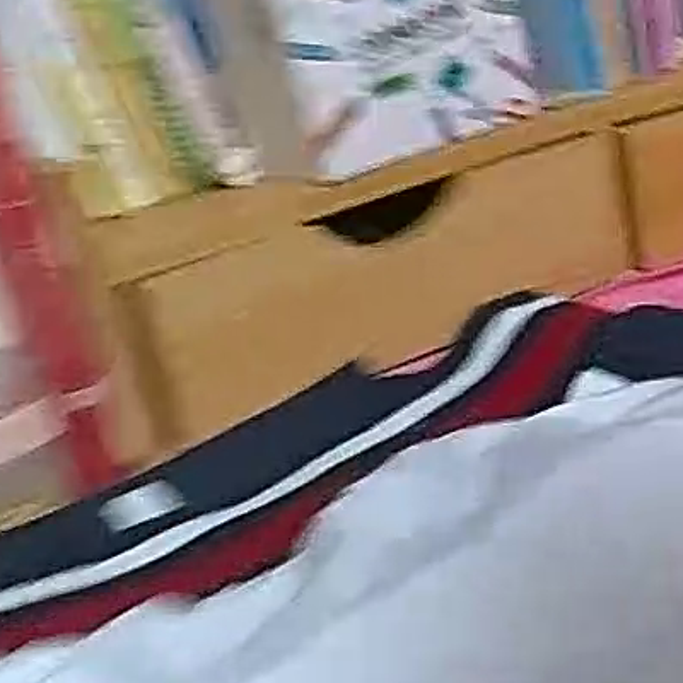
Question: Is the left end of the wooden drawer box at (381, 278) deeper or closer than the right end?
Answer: closer

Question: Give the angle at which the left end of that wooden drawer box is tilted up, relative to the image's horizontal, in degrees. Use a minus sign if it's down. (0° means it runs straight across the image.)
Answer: -21

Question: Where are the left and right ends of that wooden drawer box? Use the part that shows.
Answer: (131, 377) and (633, 188)

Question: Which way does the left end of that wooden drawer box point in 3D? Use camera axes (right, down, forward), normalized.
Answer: [-0.82, 0.34, -0.45]

